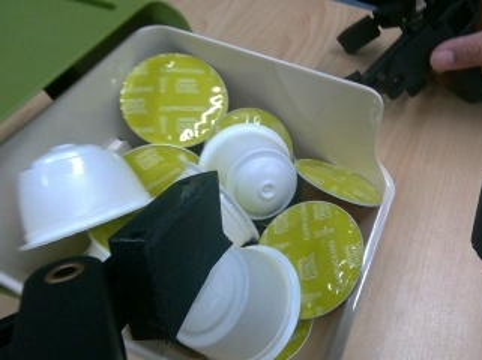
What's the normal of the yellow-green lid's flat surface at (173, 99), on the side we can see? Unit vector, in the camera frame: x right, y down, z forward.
[0.00, -0.16, -0.99]
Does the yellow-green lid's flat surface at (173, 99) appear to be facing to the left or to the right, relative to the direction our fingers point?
Right
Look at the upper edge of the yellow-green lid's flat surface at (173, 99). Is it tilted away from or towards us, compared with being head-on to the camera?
Away
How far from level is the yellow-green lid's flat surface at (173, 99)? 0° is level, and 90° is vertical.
26 deg
